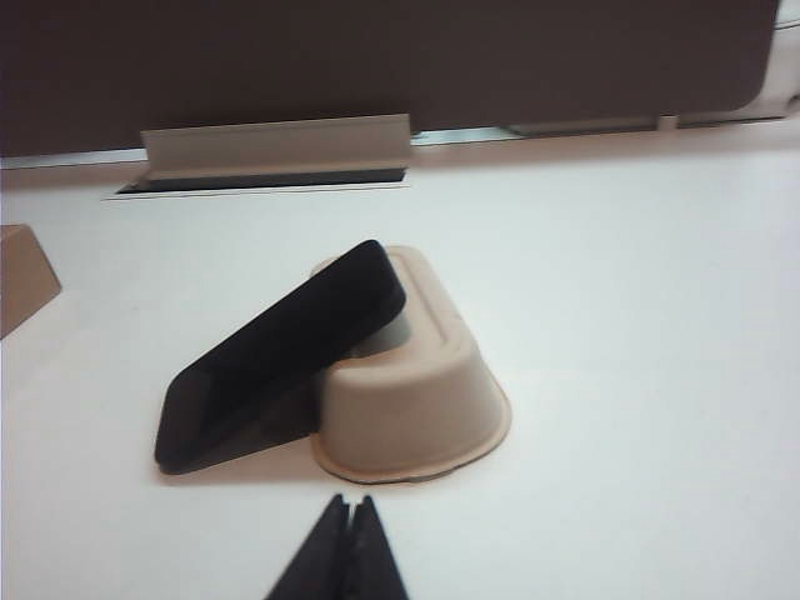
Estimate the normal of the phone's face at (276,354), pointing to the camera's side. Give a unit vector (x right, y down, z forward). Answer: x=-0.50, y=-0.66, z=-0.56
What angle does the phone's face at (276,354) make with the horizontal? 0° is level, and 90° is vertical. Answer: 26 deg
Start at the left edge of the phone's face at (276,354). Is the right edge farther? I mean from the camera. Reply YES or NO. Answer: NO
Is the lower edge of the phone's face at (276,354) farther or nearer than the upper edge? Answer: nearer
